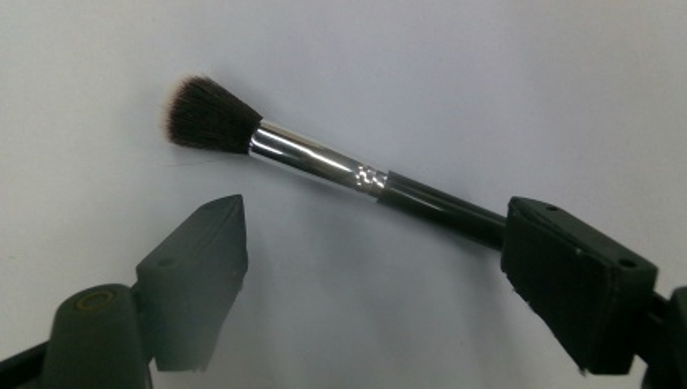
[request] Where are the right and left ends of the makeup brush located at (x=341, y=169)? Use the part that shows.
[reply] (x=506, y=235) and (x=171, y=102)
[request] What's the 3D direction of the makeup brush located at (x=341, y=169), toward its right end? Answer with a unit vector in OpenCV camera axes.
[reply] (0.93, 0.37, 0.03)
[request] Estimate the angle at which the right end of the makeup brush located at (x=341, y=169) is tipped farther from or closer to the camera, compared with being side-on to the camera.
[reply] 0 degrees
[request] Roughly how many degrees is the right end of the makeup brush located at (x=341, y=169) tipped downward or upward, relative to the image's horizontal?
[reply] downward by 22 degrees
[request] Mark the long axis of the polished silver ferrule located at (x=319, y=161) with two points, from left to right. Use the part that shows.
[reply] (x=252, y=134) and (x=383, y=187)
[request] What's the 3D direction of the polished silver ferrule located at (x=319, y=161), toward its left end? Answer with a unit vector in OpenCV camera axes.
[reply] (-0.93, -0.38, -0.01)
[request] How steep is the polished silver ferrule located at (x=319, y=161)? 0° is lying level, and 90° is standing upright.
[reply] 2 degrees
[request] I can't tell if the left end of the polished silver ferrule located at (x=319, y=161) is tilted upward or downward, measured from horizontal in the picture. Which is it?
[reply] upward
